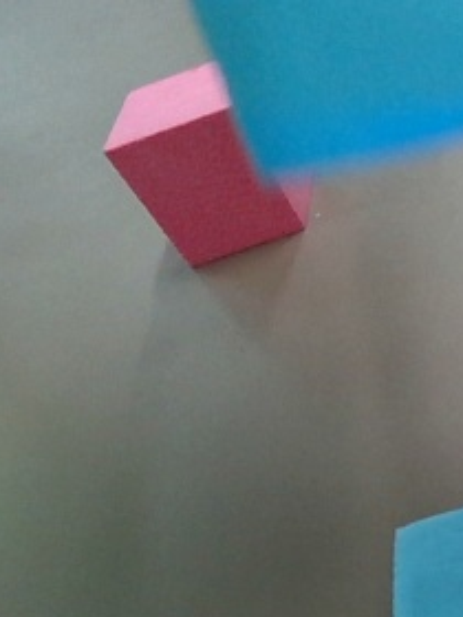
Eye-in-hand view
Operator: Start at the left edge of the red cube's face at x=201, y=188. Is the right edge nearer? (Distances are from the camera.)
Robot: Yes
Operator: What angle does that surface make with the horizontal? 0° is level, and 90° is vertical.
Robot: 89 deg
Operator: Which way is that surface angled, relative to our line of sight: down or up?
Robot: Down
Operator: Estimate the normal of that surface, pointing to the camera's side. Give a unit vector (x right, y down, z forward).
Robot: x=-0.14, y=0.60, z=-0.79
